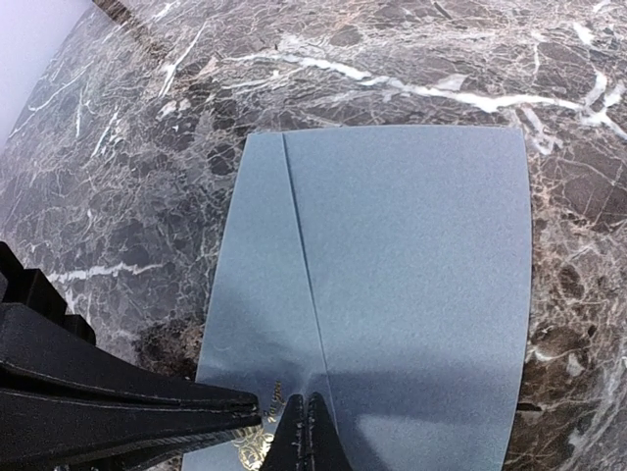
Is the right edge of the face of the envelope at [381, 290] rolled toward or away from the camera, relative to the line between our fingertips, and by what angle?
23° toward
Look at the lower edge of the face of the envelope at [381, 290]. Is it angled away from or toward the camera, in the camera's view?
Toward
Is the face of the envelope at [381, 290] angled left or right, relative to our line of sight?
Left
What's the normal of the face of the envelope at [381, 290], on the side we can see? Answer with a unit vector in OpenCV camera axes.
x=-0.37, y=-0.31, z=-0.87
